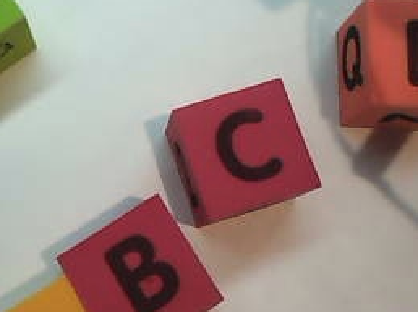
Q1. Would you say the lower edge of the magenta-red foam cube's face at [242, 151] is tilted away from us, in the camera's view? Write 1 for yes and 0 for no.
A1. 0

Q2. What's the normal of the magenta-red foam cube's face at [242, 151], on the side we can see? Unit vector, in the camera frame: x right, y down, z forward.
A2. (0.09, -0.15, -0.98)

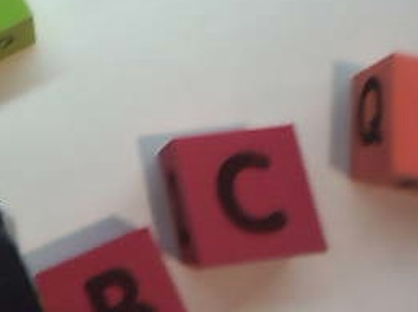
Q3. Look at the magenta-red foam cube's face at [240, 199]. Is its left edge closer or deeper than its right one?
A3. Closer

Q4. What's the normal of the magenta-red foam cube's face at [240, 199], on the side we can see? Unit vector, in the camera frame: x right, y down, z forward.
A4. (0.15, -0.12, -0.98)

